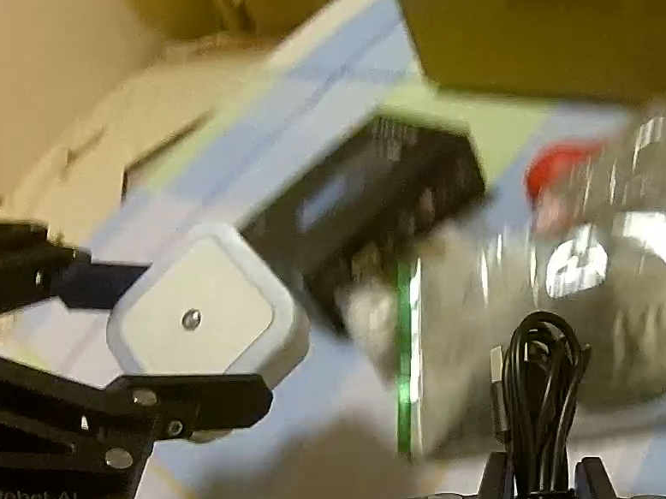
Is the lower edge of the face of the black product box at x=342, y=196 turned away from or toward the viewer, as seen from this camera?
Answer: toward
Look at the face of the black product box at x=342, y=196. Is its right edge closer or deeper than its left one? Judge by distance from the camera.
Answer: closer
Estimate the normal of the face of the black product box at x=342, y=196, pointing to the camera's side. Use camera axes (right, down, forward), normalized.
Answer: (-0.39, -0.70, -0.60)
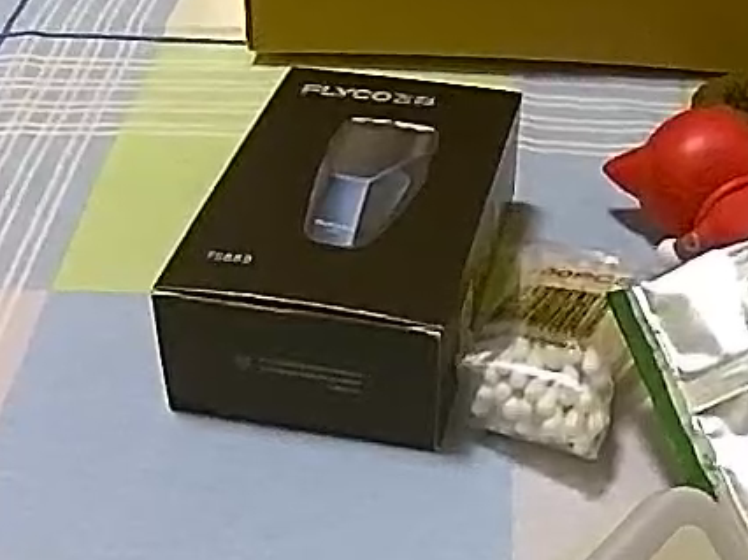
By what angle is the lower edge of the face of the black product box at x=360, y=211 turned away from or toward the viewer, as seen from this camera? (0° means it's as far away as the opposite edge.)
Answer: toward by 56°
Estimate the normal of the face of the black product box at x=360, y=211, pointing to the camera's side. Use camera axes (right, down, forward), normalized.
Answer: (-0.01, -0.79, -0.61)
